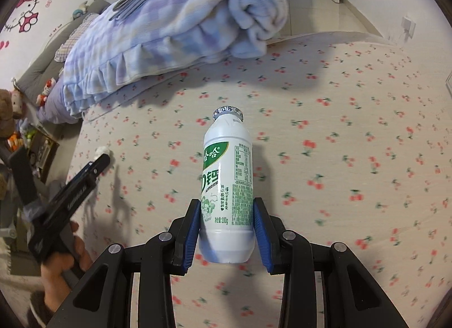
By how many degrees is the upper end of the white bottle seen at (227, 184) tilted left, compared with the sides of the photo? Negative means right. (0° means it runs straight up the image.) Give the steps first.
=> Ends: upper (228, 106); lower (226, 263)
Result: -1
